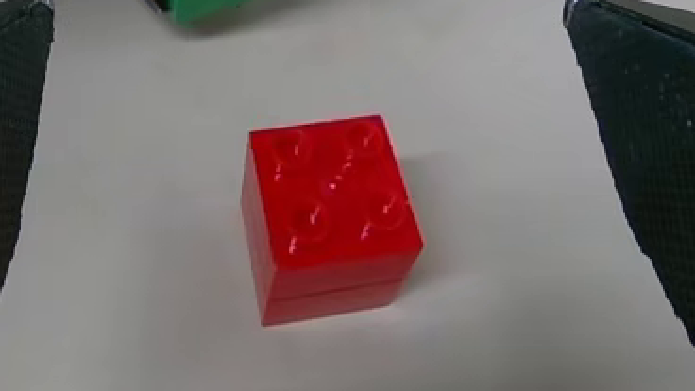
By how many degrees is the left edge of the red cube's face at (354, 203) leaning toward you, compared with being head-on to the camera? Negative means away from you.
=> 6
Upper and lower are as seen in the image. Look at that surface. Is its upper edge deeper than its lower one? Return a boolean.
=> true
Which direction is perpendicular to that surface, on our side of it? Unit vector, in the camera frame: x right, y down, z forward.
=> x=0.09, y=-0.43, z=-0.90
